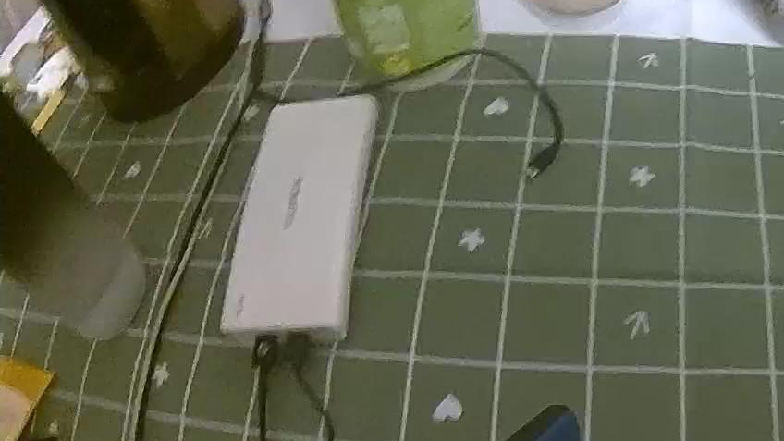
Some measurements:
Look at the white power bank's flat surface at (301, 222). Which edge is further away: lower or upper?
The upper edge
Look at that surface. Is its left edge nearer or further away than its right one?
Further away
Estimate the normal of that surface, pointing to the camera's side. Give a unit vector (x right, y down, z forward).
x=-0.26, y=-0.53, z=-0.81
